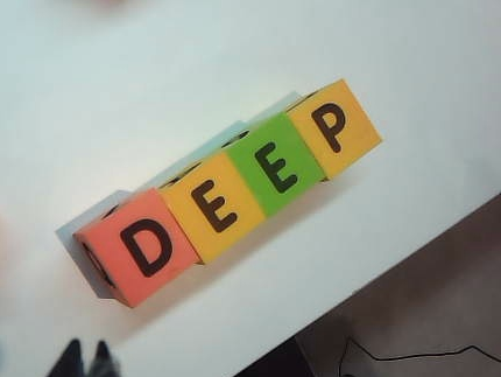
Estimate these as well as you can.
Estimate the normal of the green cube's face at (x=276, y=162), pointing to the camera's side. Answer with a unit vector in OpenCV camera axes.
x=0.43, y=-0.08, z=-0.90

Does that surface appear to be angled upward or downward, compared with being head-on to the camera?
up

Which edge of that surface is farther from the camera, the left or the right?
right

